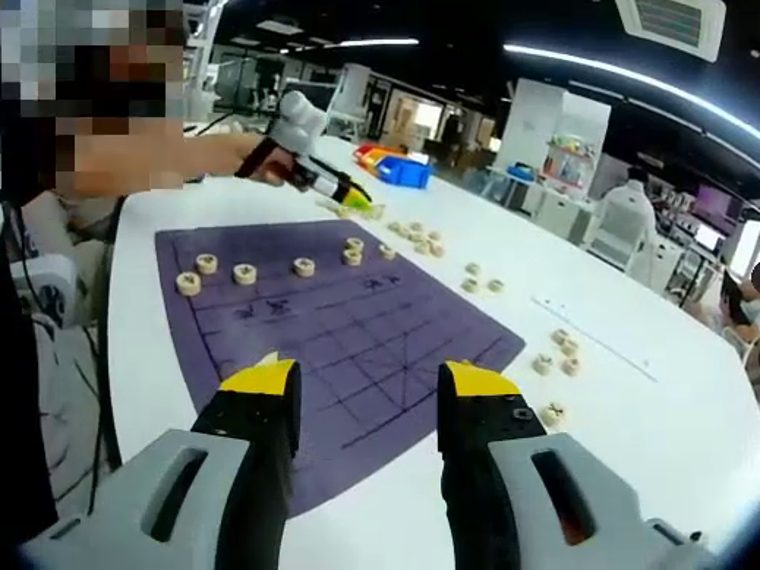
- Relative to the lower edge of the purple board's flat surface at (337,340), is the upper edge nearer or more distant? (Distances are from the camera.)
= More distant.
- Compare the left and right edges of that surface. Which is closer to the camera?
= Left.
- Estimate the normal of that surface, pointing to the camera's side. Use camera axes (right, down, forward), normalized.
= [0.26, -0.82, -0.51]
